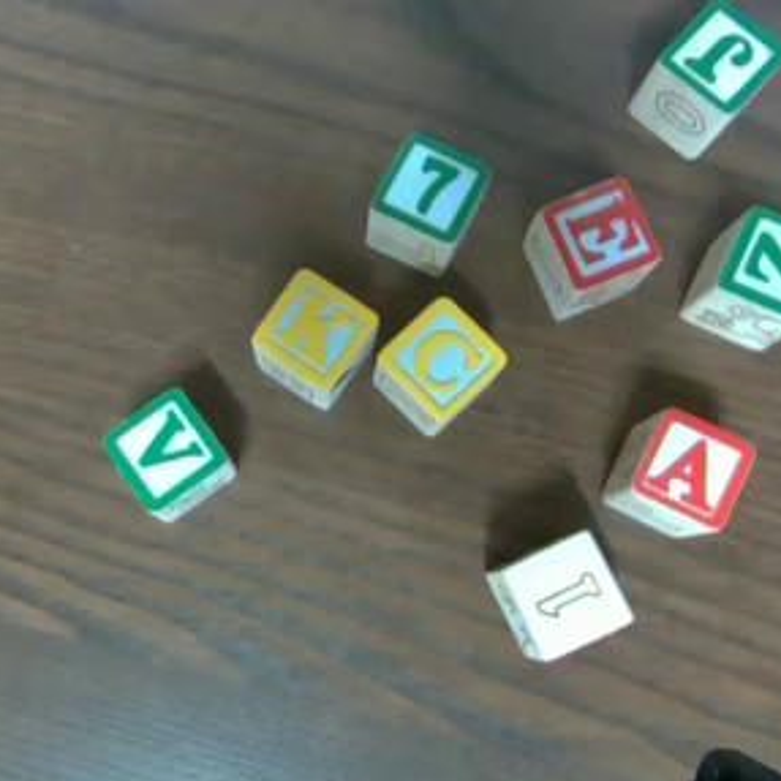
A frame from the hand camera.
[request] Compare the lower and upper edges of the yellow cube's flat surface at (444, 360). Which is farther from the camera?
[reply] upper
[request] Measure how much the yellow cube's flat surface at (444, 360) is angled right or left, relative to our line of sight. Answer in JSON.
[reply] {"direction": "right", "degrees": 8}
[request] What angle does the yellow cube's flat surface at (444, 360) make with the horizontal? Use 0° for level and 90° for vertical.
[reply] 1°
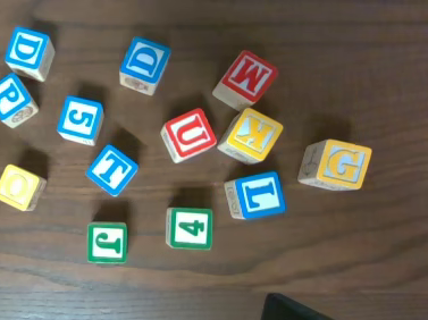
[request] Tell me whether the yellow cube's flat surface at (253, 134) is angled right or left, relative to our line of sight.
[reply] right
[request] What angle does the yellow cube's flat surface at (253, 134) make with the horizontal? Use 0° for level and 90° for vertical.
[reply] 1°
